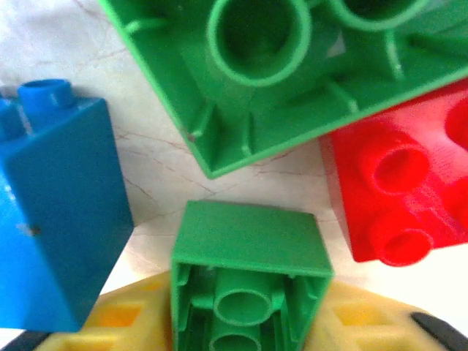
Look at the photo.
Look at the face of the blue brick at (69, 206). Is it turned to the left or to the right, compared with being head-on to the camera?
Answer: Right.
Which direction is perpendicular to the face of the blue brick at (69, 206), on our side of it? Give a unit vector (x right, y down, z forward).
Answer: [0.99, 0.02, -0.12]
